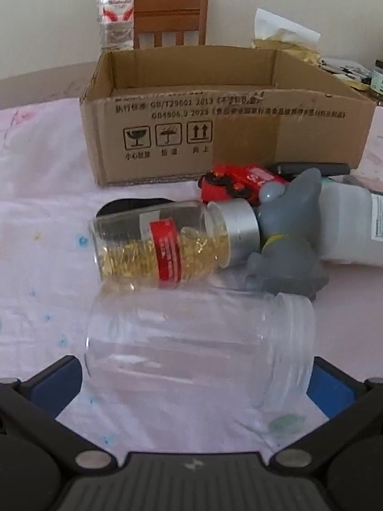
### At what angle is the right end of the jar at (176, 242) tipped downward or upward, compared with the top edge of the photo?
upward by 11 degrees

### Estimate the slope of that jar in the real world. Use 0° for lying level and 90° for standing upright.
1 degree

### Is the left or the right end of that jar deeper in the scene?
the right end

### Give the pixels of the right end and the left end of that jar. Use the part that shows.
(258, 227) and (95, 259)

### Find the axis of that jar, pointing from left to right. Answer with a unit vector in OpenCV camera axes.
(0.94, -0.19, 0.27)

